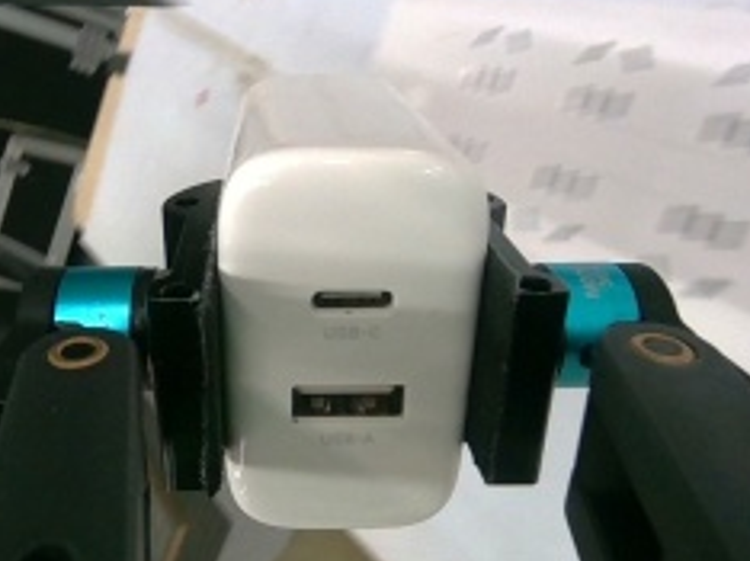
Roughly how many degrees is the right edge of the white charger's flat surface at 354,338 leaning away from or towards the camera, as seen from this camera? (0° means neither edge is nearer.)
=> away from the camera by 7 degrees
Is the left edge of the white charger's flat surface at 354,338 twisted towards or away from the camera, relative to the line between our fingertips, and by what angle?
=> away from the camera by 1 degree
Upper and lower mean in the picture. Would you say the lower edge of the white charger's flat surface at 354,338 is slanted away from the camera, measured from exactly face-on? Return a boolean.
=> true
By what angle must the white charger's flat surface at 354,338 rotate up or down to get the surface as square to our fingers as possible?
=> turn it up by 1 degree
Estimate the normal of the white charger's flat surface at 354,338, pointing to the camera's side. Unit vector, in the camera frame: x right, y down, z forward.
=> [0.15, 0.38, -0.91]
